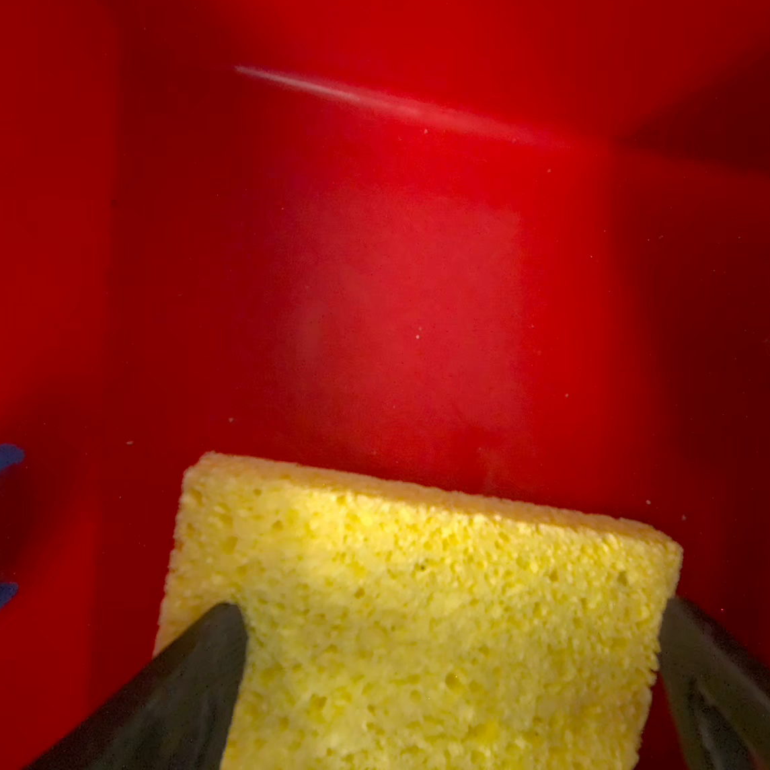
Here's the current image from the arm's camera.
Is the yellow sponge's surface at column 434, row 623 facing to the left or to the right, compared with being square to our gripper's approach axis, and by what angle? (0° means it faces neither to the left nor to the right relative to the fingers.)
7° right
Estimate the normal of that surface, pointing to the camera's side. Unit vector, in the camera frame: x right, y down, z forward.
[-0.06, 0.04, -1.00]
